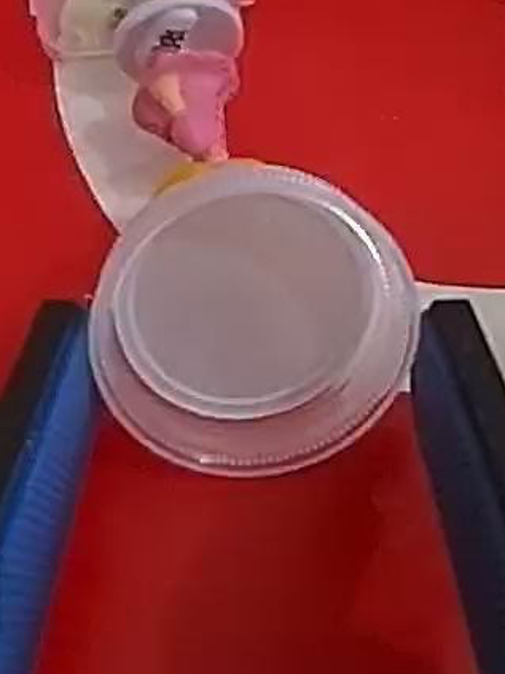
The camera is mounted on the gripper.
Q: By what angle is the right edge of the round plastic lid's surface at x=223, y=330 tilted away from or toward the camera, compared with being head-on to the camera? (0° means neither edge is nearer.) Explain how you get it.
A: Normal (right, down, forward): (0.05, 0.09, -0.99)
Result: Away from the camera by 1°.
